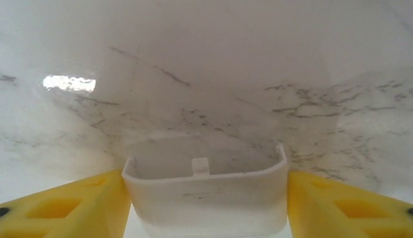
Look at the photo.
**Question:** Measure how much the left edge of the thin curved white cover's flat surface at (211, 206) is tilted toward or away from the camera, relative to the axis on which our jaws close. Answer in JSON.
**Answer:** {"direction": "toward", "degrees": 1}

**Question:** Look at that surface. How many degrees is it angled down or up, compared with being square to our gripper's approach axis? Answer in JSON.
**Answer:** {"direction": "up", "degrees": 1}

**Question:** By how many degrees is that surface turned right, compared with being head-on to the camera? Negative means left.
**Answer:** 2

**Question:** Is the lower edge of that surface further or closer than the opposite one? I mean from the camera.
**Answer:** Further

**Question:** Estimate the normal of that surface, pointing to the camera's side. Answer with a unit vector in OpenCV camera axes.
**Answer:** [0.00, 0.51, -0.86]

